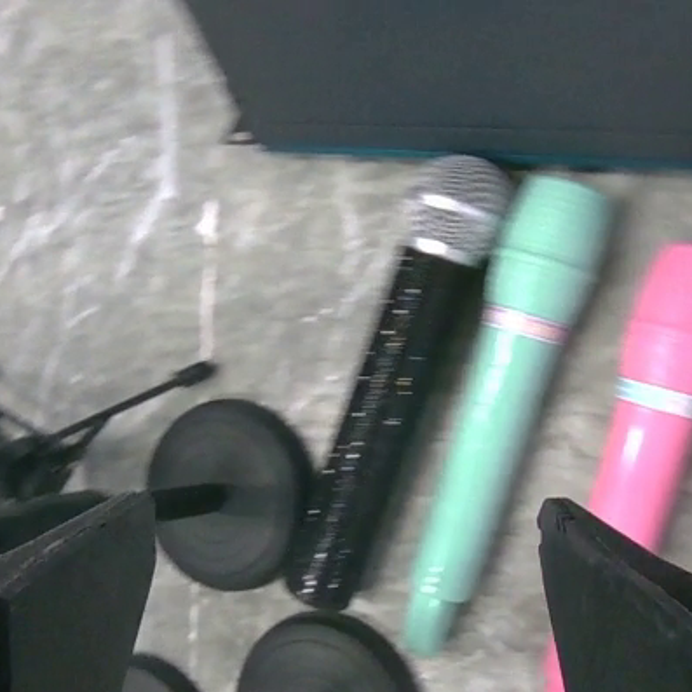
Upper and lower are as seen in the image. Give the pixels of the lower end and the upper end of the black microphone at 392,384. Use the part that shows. 312,606 and 473,157
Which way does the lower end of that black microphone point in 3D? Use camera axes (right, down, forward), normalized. (-0.32, 0.94, 0.15)
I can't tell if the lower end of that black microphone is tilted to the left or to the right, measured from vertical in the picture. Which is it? To the left
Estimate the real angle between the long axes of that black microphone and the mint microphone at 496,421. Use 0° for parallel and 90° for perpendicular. 3°
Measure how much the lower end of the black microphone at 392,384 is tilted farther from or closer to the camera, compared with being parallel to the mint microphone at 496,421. 1° farther from the camera
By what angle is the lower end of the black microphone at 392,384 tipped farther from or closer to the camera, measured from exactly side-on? 11° farther from the camera
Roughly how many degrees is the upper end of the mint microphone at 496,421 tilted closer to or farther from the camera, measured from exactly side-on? 11° closer to the camera
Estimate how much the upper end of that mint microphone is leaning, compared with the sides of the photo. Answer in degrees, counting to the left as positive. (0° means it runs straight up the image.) -19
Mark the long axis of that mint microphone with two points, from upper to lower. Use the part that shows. 576,181 and 418,654
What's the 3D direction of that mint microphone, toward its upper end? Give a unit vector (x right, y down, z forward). (0.27, -0.95, -0.13)
